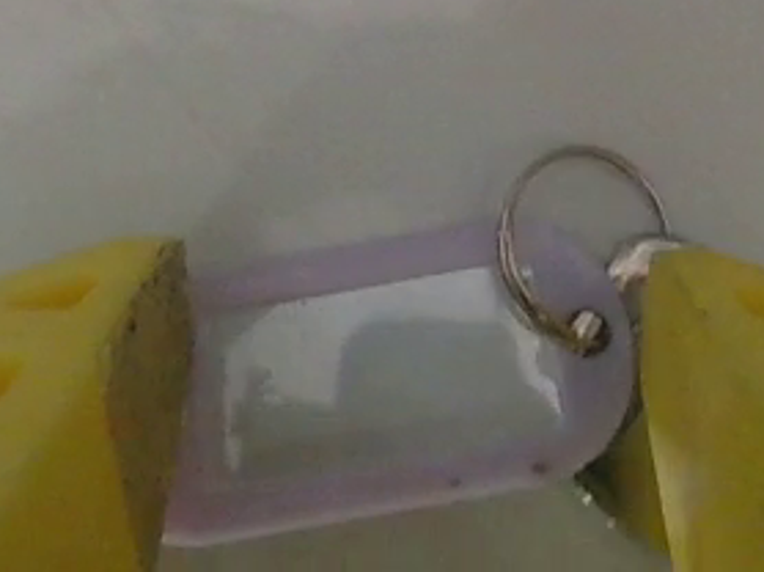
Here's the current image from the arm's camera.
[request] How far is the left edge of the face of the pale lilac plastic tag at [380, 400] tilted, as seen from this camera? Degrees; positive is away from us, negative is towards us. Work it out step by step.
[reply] Normal (right, down, forward): (0.01, -0.12, -0.99)
Result: 0
